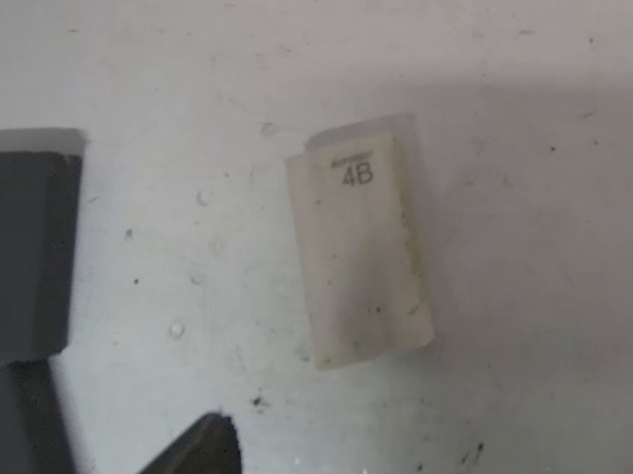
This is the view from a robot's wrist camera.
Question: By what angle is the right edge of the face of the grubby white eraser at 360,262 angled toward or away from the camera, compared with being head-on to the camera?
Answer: 17 degrees toward the camera

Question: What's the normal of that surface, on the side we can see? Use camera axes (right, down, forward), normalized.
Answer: [-0.37, 0.01, -0.93]

